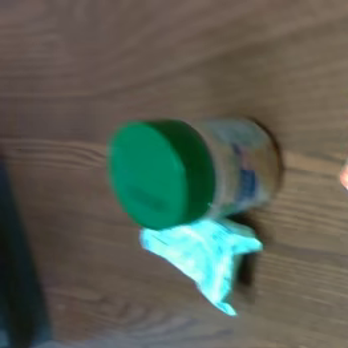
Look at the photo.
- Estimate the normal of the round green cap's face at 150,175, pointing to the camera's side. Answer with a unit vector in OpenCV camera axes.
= [-0.75, 0.15, -0.65]
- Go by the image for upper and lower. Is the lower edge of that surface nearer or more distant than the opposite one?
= more distant
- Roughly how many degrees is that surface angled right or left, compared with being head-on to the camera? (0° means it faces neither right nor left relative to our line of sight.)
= 51° left
